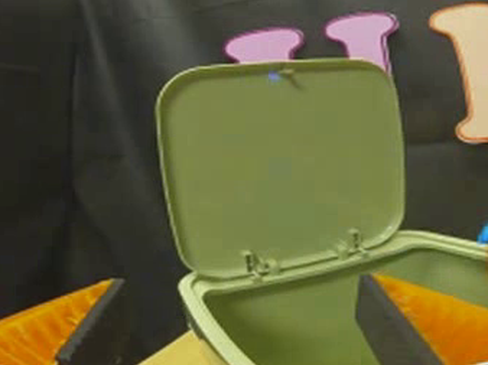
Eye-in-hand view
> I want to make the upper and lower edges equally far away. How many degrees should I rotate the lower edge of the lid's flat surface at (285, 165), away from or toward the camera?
turn it toward the camera by 8°
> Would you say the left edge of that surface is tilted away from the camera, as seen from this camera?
no
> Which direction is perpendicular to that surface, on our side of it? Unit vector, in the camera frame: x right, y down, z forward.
x=0.26, y=0.18, z=-0.95
